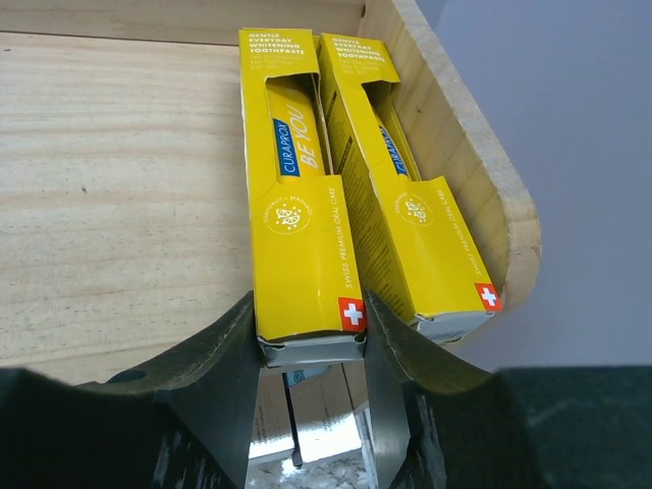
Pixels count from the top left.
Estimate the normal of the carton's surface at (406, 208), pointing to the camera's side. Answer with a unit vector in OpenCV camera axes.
(0.25, -0.54, -0.81)

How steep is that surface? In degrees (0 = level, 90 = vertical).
2°

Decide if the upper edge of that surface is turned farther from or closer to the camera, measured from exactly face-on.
farther

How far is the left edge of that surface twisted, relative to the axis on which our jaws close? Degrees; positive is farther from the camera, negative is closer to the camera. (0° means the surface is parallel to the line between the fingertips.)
-15

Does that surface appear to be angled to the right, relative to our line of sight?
yes

